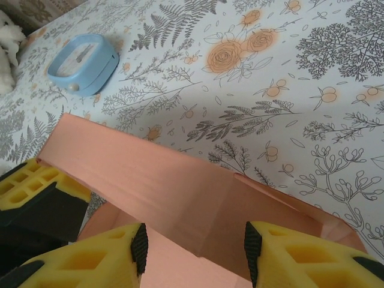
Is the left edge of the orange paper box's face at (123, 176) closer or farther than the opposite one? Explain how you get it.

Normal (right, down, forward): x=-0.42, y=-0.38, z=-0.82
Result: Farther

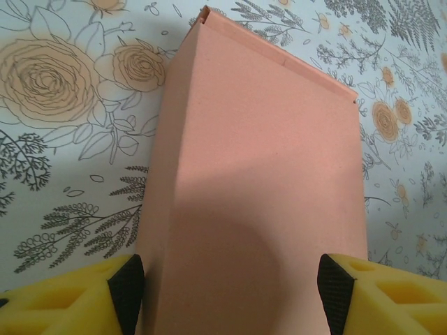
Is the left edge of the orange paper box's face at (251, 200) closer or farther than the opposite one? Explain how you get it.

Normal (right, down, forward): x=0.49, y=-0.21, z=-0.85
Result: Closer

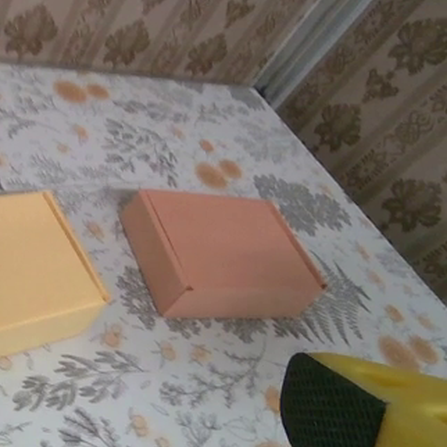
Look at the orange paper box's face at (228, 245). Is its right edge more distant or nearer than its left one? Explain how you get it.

Normal (right, down, forward): x=0.56, y=-0.62, z=-0.55
Result: More distant

